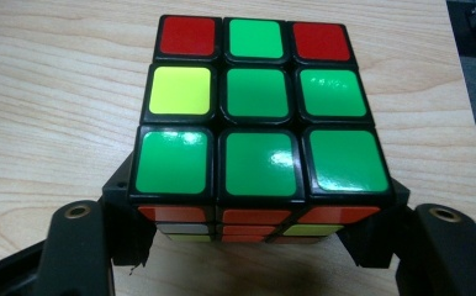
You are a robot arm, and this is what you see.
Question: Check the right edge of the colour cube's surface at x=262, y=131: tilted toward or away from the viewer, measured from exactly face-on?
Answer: Away

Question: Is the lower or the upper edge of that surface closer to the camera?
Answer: Lower

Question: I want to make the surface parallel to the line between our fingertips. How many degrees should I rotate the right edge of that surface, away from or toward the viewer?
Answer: 0 deg

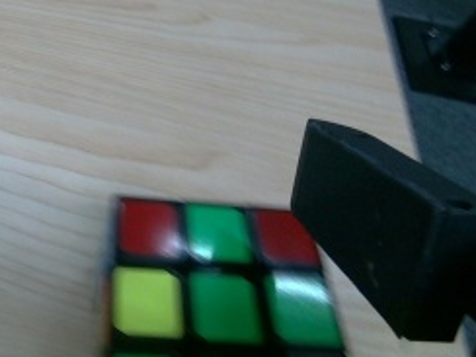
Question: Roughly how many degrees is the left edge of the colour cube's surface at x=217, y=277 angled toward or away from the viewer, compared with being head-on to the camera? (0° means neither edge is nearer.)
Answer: 19 deg toward

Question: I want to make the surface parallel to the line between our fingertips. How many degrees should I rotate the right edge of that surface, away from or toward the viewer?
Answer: Turn it 3 deg toward the viewer

